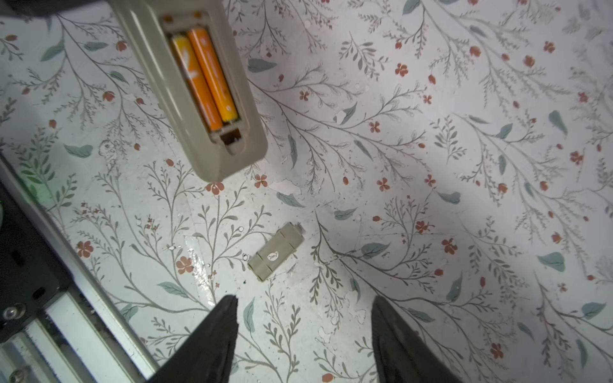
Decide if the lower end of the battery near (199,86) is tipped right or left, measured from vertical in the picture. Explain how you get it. Ends: lower (217,130); upper (177,34)
Result: right
